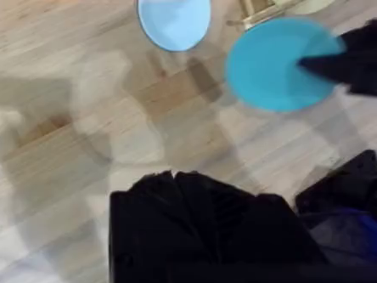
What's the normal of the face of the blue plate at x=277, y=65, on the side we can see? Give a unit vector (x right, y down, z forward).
x=-0.14, y=0.53, z=-0.83
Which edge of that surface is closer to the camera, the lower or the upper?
Upper.
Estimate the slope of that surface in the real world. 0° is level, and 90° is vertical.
49°.
